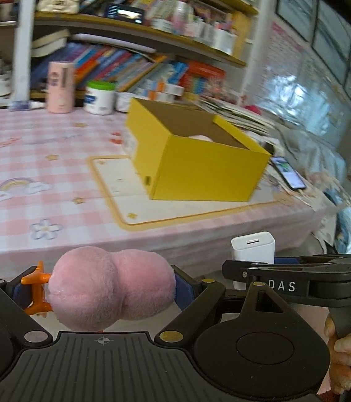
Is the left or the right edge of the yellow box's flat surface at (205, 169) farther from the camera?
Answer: The right edge
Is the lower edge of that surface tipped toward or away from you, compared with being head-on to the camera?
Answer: Away from me
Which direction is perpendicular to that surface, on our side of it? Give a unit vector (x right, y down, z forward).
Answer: [0.37, 0.64, -0.67]
